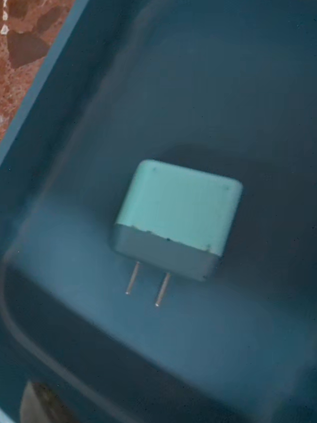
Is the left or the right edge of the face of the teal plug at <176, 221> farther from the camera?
The right edge.
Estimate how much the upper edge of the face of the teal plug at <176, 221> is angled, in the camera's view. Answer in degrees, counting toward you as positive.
-5
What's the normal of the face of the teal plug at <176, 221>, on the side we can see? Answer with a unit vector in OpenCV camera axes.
(0.16, -0.12, -0.98)
